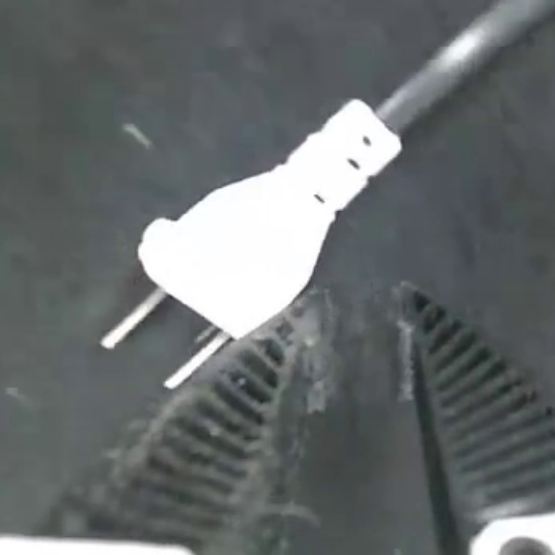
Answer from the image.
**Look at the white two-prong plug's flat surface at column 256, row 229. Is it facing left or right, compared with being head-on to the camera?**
Right

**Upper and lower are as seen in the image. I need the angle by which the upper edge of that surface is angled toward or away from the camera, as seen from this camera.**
Toward the camera by 14 deg

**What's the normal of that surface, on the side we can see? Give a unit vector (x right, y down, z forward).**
x=0.17, y=0.31, z=-0.94

